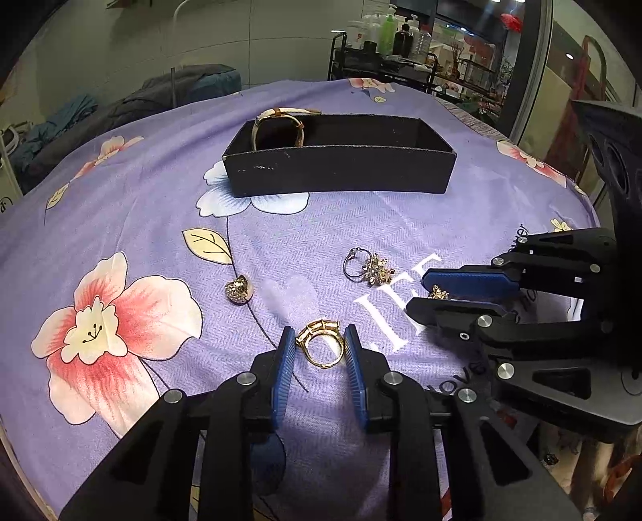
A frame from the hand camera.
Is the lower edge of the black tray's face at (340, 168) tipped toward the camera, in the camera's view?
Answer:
no
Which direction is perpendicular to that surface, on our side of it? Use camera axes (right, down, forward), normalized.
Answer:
(0.02, 0.76, -0.65)
